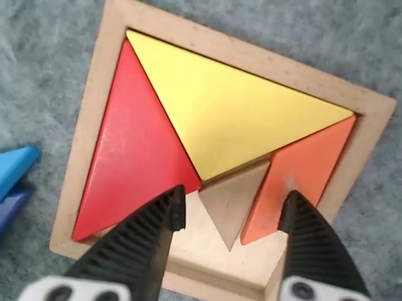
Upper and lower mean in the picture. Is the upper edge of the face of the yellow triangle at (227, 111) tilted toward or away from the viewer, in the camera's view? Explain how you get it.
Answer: Normal (right, down, forward): [-0.06, 0.29, -0.95]
Result: toward
